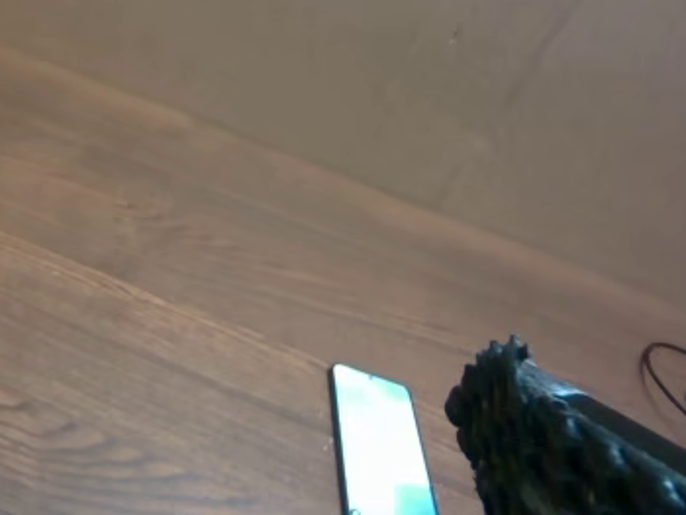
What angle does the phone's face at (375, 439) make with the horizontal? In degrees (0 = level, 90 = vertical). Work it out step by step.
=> Normal (right, down, forward): x=0.45, y=-0.73, z=-0.52
Up: x=0.45, y=-0.71, z=-0.54
Result: 1 deg
